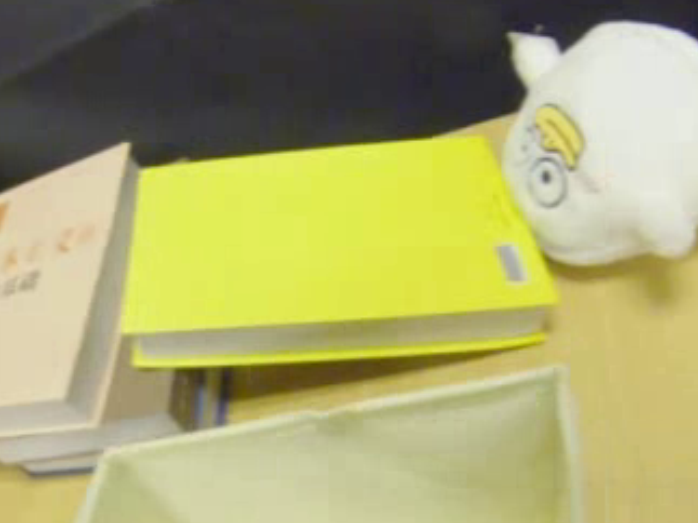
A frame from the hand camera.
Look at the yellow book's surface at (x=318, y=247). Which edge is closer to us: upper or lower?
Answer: The lower edge.
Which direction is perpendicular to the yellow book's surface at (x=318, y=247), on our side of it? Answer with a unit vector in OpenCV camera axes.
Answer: (0.00, -0.69, -0.73)
